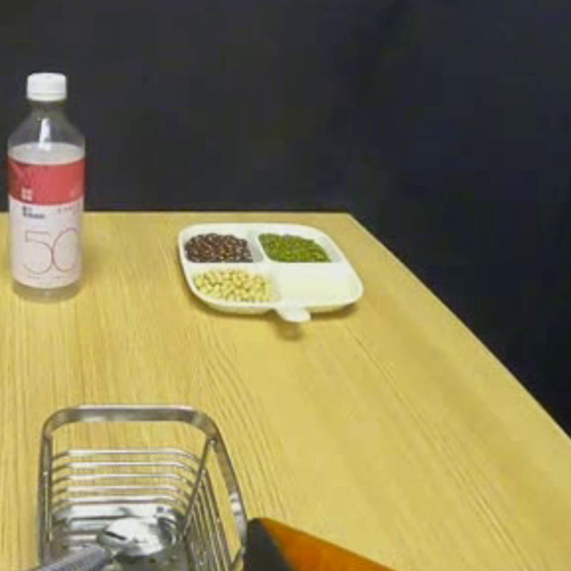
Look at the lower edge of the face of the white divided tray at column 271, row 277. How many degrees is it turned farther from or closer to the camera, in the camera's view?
58 degrees closer to the camera
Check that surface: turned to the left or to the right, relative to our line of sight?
to the right
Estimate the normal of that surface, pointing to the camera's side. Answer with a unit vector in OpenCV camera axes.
x=0.11, y=-0.84, z=-0.53
